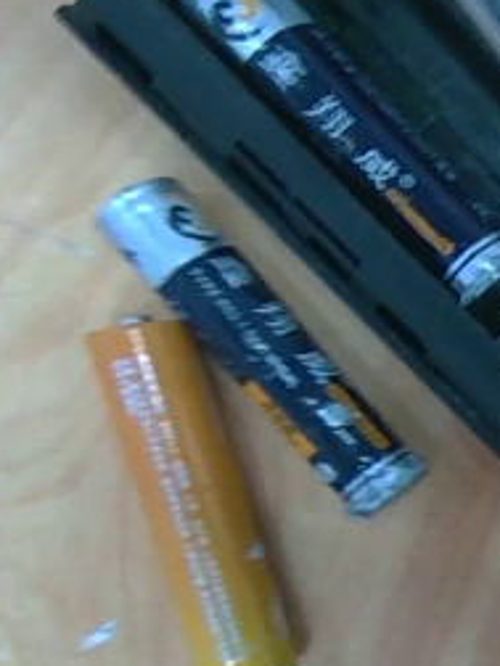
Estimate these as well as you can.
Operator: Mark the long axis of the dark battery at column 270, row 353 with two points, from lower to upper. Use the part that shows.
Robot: column 393, row 499 and column 129, row 187
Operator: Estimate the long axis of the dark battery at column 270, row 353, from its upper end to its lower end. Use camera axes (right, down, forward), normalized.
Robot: [0.57, 0.79, -0.23]
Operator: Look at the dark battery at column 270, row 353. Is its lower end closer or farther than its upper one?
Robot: closer
